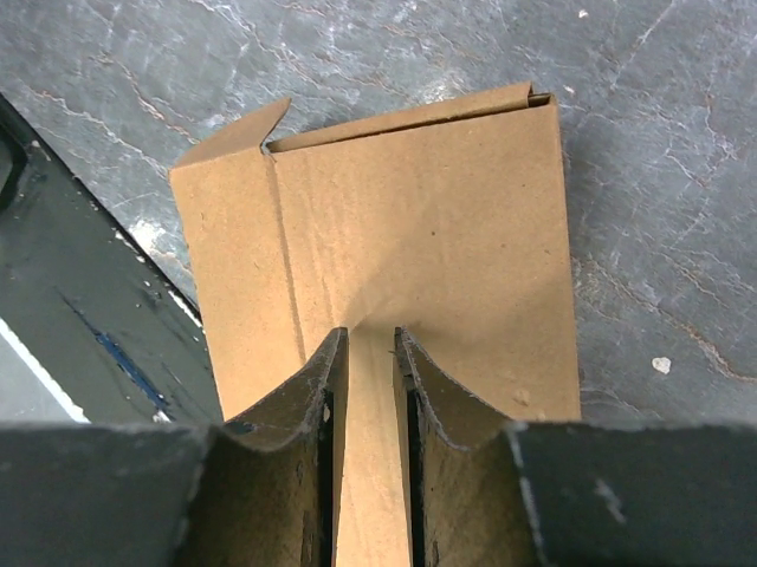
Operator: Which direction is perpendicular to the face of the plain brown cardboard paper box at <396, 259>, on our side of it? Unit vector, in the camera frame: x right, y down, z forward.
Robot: [-0.28, 0.20, -0.94]
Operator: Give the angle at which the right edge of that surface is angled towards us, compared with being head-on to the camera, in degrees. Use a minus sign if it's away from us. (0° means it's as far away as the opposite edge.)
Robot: 14
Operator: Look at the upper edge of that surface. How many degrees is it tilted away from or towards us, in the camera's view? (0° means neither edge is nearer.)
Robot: towards us by 9 deg
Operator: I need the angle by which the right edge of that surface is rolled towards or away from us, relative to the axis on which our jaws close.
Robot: towards us by 17 deg
